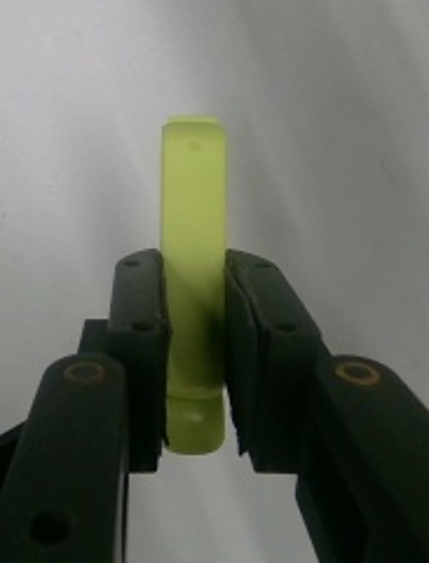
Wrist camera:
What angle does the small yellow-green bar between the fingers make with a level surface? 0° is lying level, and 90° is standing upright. 4 deg
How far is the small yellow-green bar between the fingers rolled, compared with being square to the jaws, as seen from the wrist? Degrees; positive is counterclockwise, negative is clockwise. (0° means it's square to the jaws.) 2
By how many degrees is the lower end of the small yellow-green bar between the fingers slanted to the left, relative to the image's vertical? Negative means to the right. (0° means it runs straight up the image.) -1
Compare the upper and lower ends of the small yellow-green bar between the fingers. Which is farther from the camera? the lower end
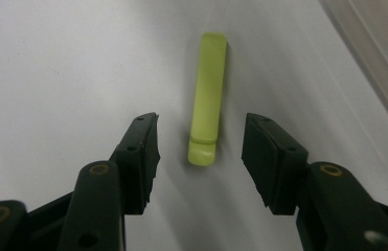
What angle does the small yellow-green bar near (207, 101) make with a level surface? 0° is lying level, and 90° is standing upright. 1 deg
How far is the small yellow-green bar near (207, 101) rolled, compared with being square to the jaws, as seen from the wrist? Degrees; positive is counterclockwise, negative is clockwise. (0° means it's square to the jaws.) -7
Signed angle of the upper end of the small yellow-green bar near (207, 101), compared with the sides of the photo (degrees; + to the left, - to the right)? -6
